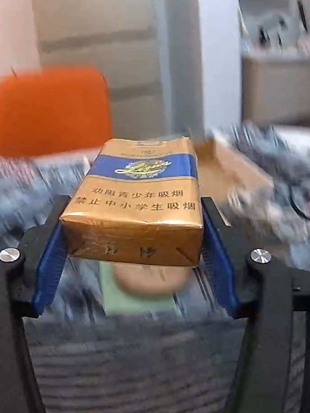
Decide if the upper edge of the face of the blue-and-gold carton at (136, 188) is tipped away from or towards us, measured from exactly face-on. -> Away
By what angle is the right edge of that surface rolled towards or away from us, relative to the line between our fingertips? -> 3° towards
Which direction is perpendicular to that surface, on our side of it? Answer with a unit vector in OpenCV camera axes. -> [0.00, -0.80, -0.60]
